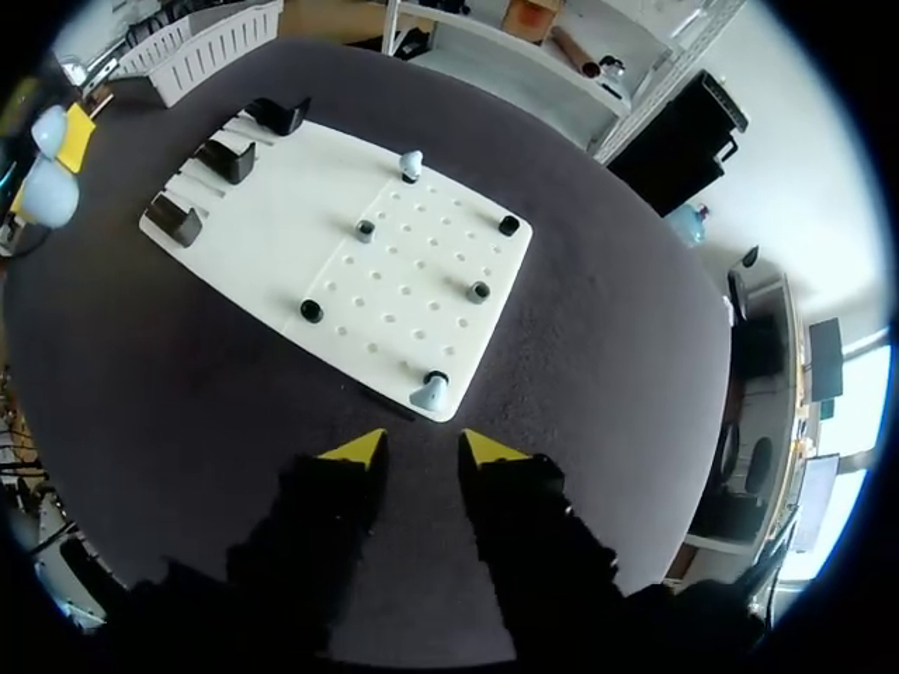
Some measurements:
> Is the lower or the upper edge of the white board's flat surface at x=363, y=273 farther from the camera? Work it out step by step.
Normal (right, down, forward): x=0.26, y=-0.19, z=-0.95
Result: the upper edge
